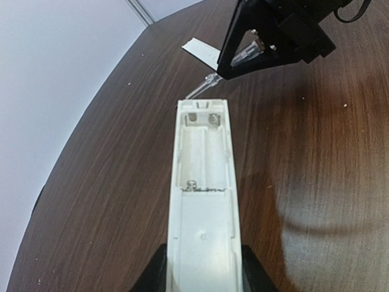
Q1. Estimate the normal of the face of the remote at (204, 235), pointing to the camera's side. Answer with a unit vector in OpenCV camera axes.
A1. [-0.07, -0.62, -0.78]

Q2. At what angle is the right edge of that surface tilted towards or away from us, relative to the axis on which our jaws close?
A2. 2° towards

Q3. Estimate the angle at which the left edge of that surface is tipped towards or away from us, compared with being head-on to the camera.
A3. 2° away

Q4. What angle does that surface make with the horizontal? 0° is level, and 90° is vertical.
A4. 27°

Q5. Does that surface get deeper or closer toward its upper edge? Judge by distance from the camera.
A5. Deeper

